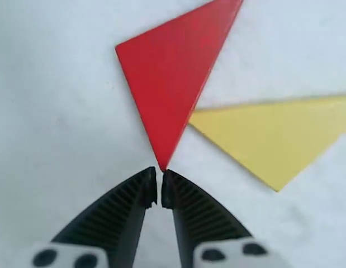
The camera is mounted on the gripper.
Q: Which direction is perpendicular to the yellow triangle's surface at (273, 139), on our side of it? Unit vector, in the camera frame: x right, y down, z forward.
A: [-0.10, 0.34, -0.94]
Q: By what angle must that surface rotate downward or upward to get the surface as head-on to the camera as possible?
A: Turn it 22° upward
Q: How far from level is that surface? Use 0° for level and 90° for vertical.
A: 2°
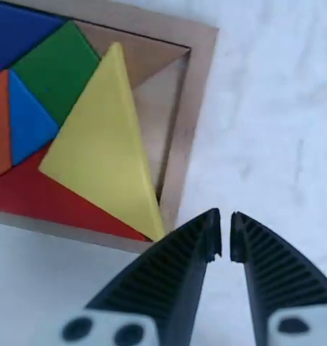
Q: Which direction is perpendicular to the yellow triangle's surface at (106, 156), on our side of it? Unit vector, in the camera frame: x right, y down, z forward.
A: [-0.30, 0.44, -0.84]
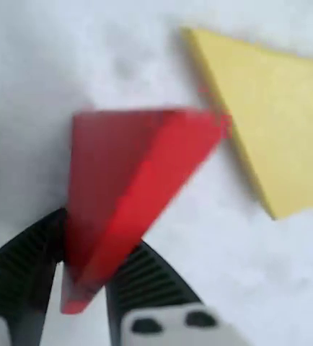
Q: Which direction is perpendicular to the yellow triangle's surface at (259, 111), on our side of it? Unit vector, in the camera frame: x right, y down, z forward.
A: [0.18, 0.41, -0.89]
